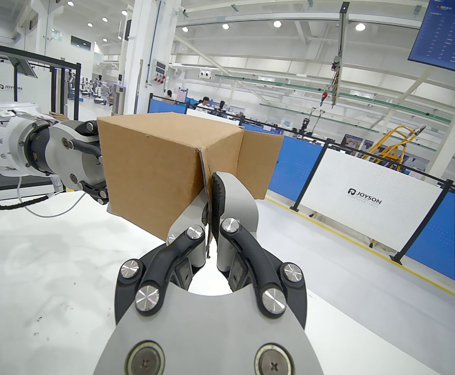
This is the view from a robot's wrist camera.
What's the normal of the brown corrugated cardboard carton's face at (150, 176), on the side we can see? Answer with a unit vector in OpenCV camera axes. (-0.32, 0.38, -0.87)
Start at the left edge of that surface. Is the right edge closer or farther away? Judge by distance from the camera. Closer.
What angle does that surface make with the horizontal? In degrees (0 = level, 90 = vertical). 83°.
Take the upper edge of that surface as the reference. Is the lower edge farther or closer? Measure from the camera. Farther.
